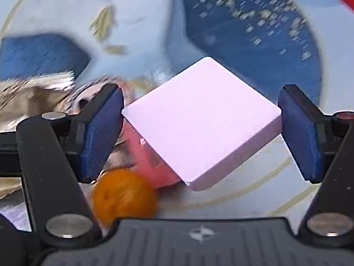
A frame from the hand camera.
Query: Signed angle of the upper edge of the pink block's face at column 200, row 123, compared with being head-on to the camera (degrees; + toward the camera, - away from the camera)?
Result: -33
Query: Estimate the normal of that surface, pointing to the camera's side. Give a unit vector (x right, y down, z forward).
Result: (-0.18, -0.52, -0.83)
